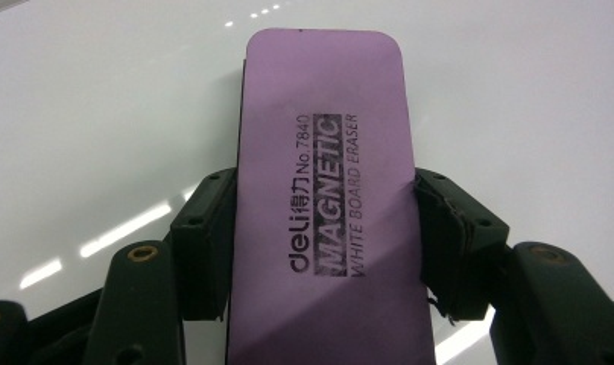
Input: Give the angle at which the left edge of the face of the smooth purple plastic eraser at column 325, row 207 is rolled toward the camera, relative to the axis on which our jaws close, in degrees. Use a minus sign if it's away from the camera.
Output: 2
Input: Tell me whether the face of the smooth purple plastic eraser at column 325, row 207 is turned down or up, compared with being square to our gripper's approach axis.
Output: up
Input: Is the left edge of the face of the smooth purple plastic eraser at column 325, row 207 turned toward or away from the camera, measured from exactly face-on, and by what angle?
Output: 8° toward the camera
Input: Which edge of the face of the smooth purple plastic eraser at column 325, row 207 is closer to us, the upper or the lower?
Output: the lower edge
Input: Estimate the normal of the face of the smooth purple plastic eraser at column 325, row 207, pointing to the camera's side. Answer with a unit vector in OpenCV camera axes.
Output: [0.07, -0.29, -0.95]
